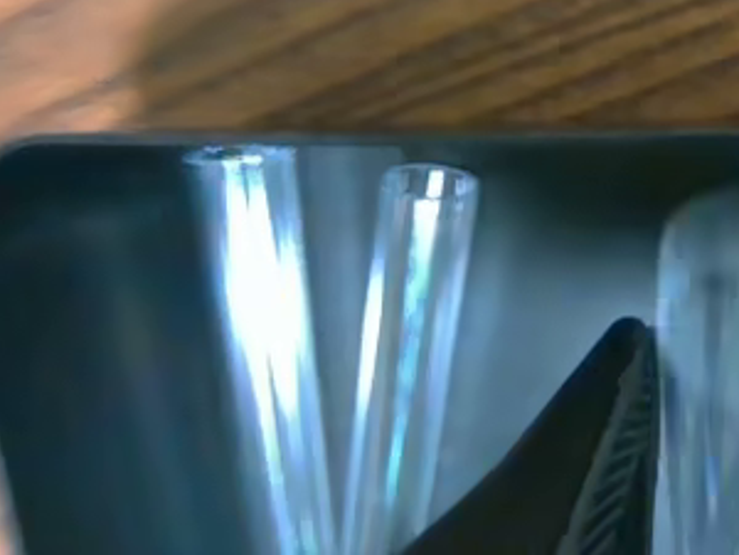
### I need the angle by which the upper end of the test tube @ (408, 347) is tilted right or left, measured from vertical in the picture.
Right by 8 degrees.

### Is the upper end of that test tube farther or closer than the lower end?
Closer.

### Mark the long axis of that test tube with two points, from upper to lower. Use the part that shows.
(433, 165) and (379, 554)

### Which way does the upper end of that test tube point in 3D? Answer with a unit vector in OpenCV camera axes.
x=0.08, y=-0.90, z=-0.43

